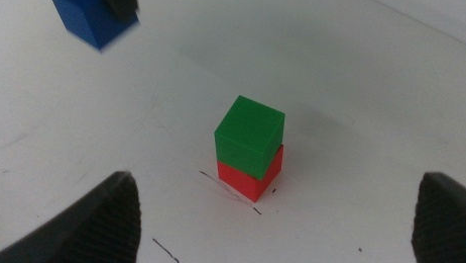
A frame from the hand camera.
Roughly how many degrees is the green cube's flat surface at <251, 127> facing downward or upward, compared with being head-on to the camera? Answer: 30 deg up
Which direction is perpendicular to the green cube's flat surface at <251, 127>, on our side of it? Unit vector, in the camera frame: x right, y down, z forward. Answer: x=-0.02, y=-0.50, z=-0.87
